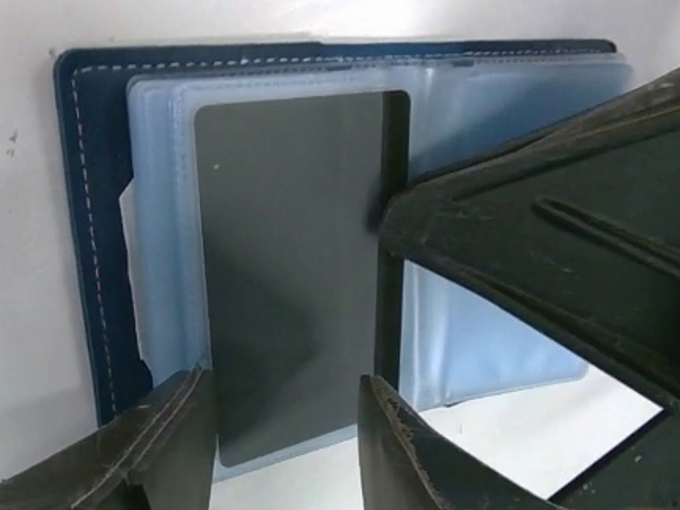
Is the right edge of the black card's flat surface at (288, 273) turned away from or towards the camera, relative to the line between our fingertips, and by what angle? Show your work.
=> Normal (right, down, forward): x=0.53, y=0.28, z=-0.80
Line between the fingertips: x=1.00, y=0.00, z=0.04
Result: 30° away.
